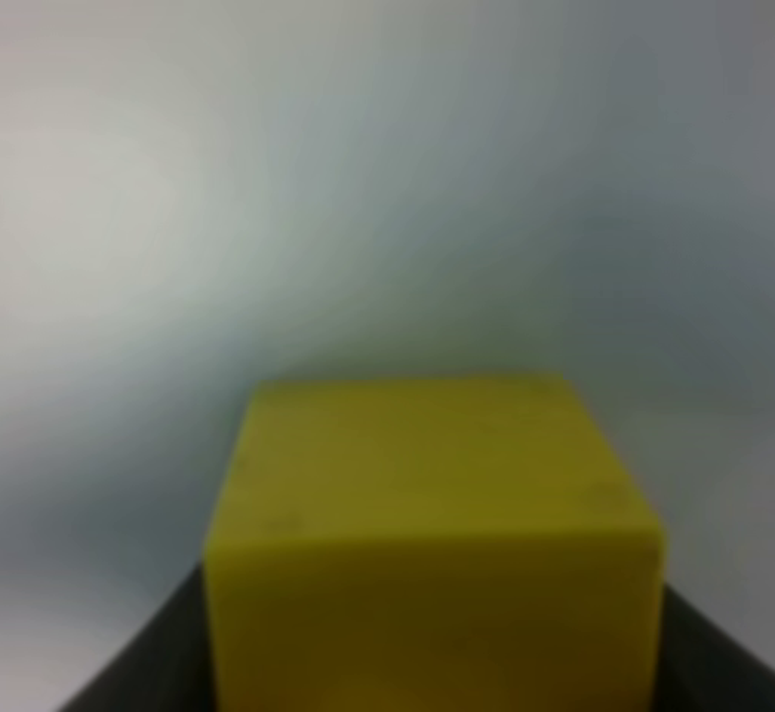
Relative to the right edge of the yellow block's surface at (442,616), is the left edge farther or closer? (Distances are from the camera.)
Closer
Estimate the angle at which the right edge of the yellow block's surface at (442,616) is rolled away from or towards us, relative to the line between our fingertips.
2 deg away
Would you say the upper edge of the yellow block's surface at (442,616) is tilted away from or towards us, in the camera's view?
Towards
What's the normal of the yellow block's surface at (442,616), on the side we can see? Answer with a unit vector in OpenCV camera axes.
x=0.08, y=0.25, z=-0.97
